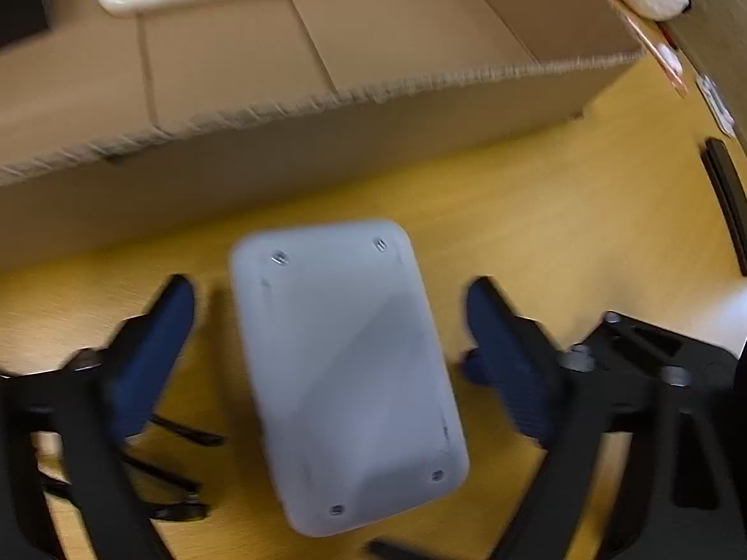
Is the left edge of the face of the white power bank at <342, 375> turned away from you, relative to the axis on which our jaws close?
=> No.
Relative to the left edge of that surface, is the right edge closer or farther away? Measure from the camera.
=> Farther away.
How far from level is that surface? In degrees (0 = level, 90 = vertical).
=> 3 degrees.
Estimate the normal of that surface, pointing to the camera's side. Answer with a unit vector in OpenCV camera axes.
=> (0.31, -0.23, -0.92)
